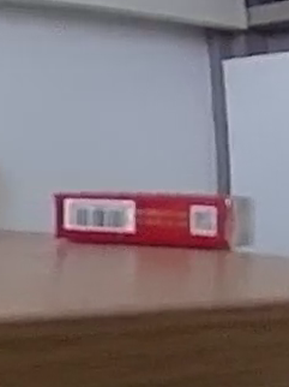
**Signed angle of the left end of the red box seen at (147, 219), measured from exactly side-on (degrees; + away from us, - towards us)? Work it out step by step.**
Ends: left (55, 217); right (239, 223)
Axis, right to left (right, down, forward): [-0.95, 0.01, 0.33]
Result: 19

